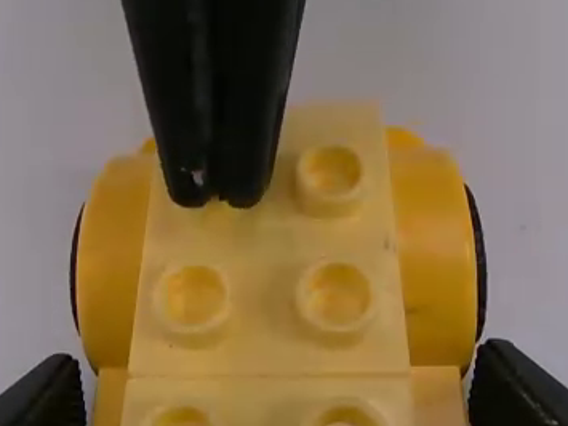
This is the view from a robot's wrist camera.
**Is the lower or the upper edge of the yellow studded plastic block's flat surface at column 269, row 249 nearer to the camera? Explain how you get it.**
Normal (right, down, forward): [-0.02, -0.45, -0.89]
Result: the lower edge

